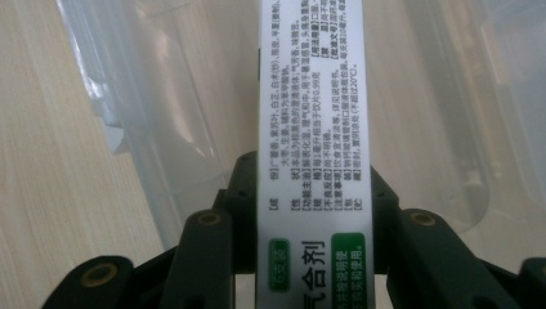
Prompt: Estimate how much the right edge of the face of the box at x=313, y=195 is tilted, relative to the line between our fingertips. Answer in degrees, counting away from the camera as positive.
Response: 0

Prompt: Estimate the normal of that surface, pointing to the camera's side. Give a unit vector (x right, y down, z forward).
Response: [0.01, -0.16, -0.99]

